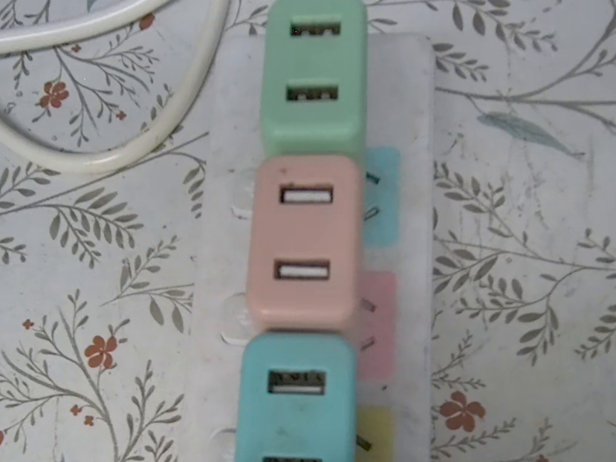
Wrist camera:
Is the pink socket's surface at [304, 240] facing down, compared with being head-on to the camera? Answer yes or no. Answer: no
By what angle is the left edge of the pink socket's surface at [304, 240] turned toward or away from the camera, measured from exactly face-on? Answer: 6 degrees away
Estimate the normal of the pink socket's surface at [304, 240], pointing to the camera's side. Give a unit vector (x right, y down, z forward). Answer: x=-0.09, y=-0.52, z=-0.85
